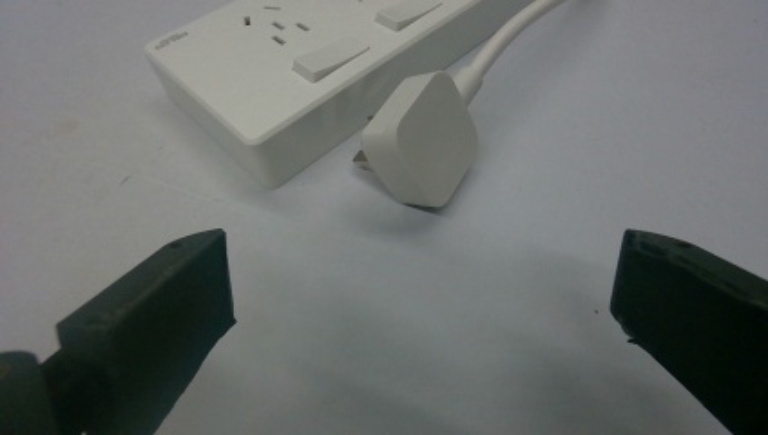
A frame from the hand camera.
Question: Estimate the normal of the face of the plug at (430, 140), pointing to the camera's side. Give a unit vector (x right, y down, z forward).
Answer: x=0.68, y=0.10, z=-0.73

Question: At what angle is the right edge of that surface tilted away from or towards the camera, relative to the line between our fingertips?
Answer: Away by 42 deg.

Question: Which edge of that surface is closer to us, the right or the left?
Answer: Left.

